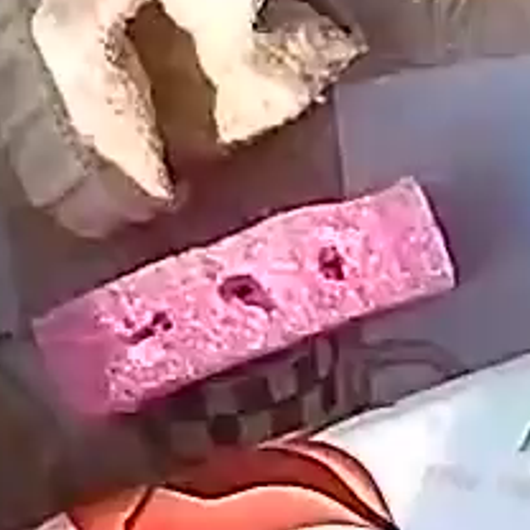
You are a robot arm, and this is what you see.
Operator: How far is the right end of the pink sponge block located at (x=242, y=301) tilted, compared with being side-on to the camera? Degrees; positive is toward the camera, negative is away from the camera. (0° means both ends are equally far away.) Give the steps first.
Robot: Ends: right (x=438, y=228); left (x=47, y=375)
Axis, left to right (right, down, forward): (0.94, -0.35, -0.04)
Result: 3
